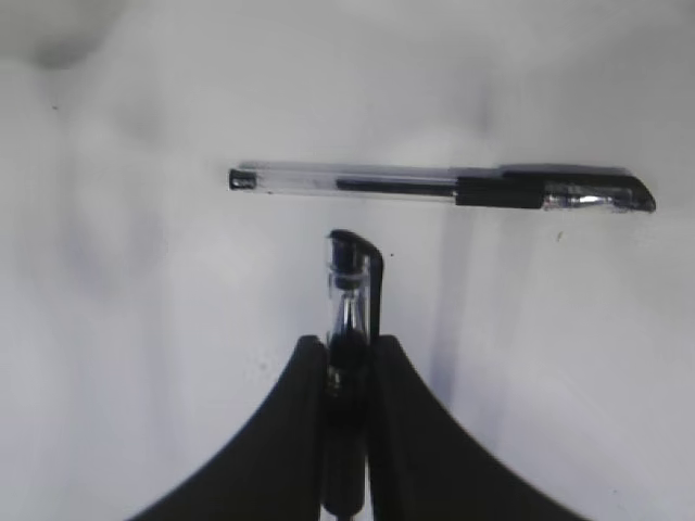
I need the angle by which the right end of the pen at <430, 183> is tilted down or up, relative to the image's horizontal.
down by 2°
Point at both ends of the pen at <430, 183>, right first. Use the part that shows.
<657, 191> and <229, 176>
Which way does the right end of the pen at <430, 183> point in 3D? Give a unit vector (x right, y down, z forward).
(0.99, 0.06, -0.13)
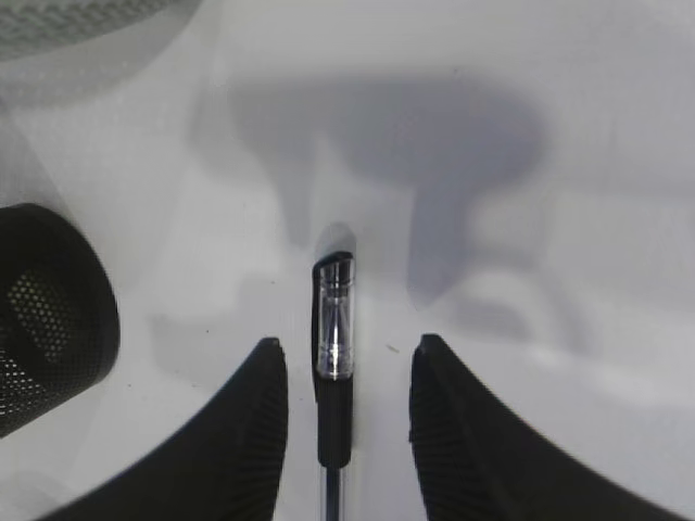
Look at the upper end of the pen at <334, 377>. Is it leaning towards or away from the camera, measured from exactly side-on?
towards
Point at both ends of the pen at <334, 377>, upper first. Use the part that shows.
<333, 252> and <335, 520>
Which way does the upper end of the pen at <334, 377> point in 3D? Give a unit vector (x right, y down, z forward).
(0.00, -0.94, -0.35)
